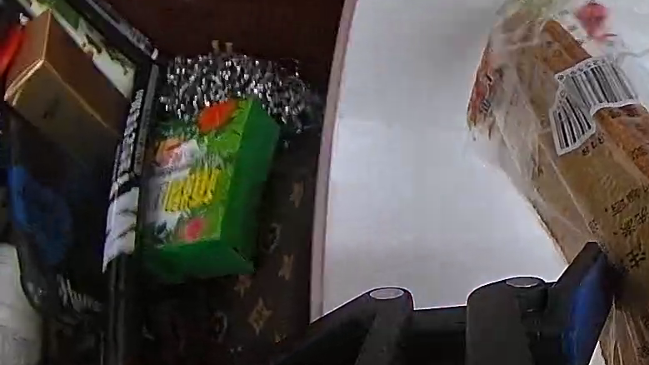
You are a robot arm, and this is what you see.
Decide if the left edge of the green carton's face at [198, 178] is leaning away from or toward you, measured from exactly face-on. away from me
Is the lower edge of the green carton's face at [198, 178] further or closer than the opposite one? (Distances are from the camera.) closer
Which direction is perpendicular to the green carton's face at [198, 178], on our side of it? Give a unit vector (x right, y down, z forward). [-0.35, -0.58, -0.73]
